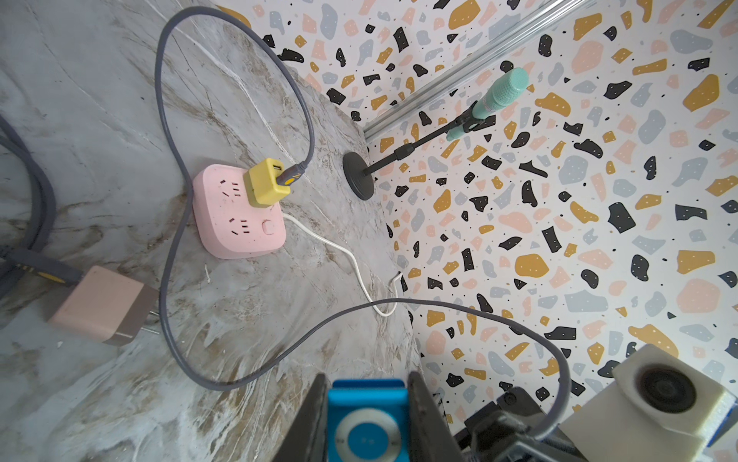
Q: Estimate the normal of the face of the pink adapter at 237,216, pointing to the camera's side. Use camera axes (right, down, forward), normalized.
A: (0.83, -0.33, -0.45)
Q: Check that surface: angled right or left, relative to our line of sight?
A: right
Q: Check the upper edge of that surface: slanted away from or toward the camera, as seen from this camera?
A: away from the camera
